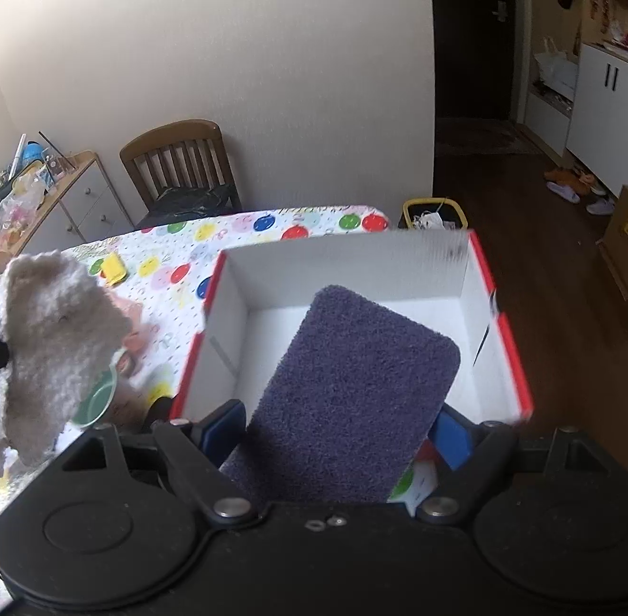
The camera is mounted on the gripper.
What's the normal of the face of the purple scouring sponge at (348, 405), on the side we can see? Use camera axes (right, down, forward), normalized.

(-0.12, -0.23, -0.97)

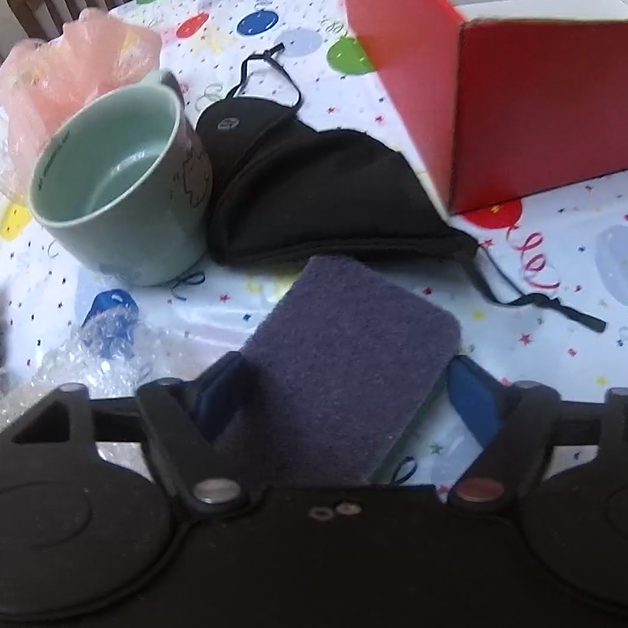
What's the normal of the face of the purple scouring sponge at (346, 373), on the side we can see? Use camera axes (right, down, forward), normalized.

(-0.18, -0.37, -0.91)

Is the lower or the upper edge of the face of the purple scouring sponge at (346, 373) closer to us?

the lower edge

